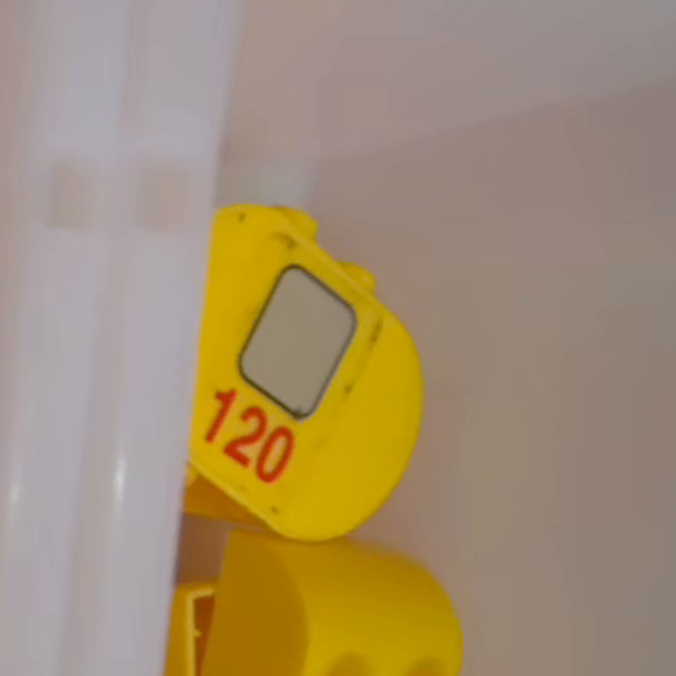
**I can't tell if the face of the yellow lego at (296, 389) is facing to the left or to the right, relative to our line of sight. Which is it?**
right

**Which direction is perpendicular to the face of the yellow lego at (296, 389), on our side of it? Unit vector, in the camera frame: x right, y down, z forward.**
x=0.78, y=0.04, z=-0.63

